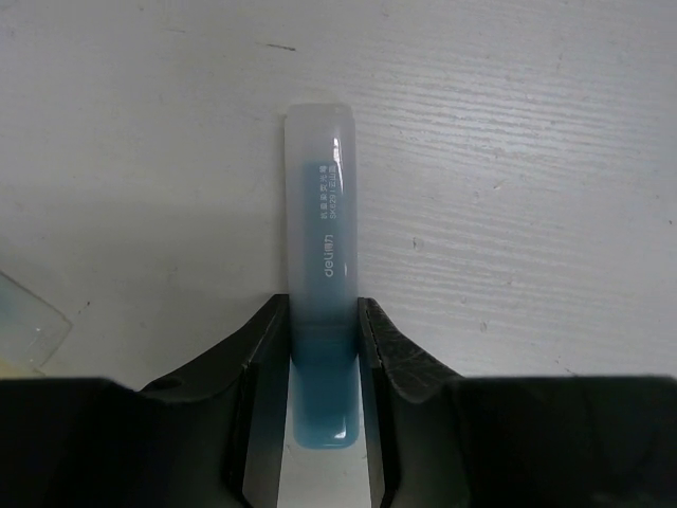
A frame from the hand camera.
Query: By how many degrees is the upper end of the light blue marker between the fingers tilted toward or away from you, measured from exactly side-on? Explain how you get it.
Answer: Ends: upper (318, 104); lower (324, 447)
Axis, lower to upper (right, down, forward): [-0.02, -1.00, -0.04]
Result: 6° toward
